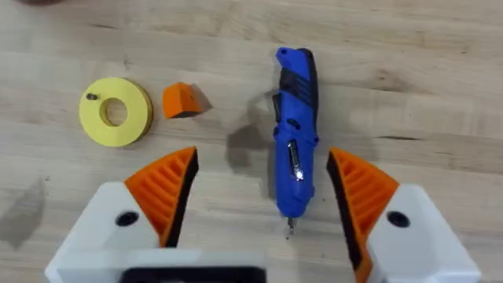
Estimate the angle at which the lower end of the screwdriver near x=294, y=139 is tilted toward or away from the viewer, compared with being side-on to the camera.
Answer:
4° away
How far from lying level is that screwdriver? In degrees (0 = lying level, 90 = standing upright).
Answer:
2°
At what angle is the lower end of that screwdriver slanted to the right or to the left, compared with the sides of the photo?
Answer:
3° left
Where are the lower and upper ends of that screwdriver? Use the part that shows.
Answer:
x=290, y=231 and x=299, y=47
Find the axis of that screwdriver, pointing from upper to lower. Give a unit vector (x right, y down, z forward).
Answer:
[-0.04, 1.00, 0.07]
